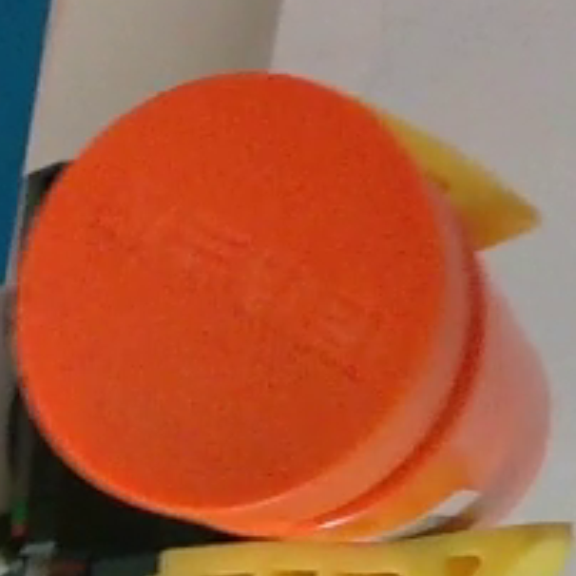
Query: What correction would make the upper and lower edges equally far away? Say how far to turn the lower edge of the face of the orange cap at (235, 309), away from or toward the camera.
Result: Turn it away from the camera by 14°.
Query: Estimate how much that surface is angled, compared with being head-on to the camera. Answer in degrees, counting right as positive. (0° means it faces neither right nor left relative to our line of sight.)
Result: -18
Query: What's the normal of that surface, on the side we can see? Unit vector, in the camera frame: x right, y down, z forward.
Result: (-0.26, -0.25, -0.93)
